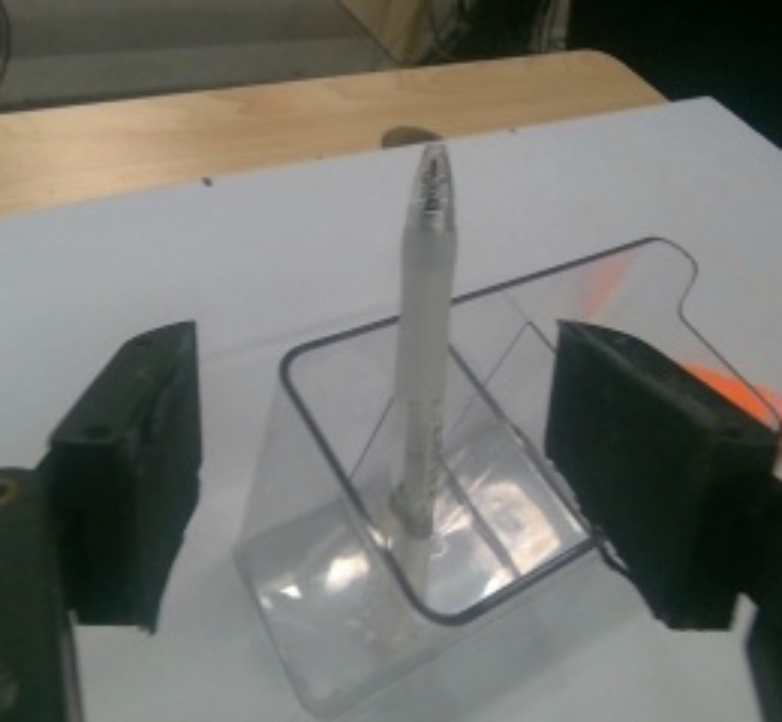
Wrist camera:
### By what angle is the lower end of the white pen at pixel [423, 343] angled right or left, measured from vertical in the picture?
Left by 3 degrees

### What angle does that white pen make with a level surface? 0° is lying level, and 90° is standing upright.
63 degrees

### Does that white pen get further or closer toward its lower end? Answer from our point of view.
Further

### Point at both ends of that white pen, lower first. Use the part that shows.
[413, 536] and [432, 145]

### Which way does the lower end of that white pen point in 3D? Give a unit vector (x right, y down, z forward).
x=-0.02, y=0.88, z=0.48

